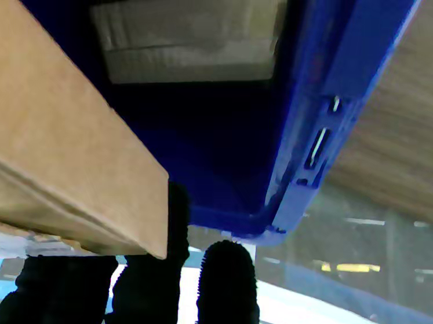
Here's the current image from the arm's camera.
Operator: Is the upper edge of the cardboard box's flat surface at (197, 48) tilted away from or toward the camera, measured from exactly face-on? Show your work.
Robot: Normal (right, down, forward): x=-0.15, y=0.83, z=-0.54
Result: Toward the camera.
